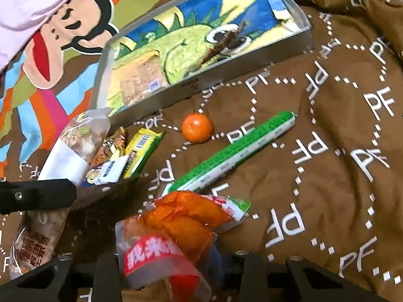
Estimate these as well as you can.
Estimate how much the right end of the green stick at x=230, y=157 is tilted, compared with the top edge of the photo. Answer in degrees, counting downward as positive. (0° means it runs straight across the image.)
-34
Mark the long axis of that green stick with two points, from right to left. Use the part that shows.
x=295, y=113 and x=164, y=200
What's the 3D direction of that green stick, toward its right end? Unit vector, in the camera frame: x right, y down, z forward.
[0.83, -0.55, 0.05]
